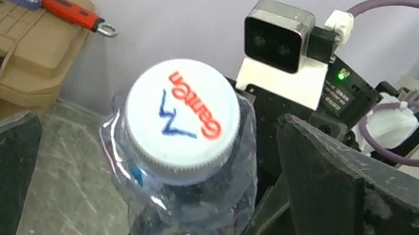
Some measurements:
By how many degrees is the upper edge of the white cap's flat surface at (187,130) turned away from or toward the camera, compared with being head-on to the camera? Away by 9°
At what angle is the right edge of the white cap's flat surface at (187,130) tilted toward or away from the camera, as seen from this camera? Away by 3°
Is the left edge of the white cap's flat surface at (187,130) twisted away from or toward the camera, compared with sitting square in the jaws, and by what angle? Toward by 1°
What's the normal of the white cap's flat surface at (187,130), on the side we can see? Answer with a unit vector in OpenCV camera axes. [0.11, -0.19, -0.98]
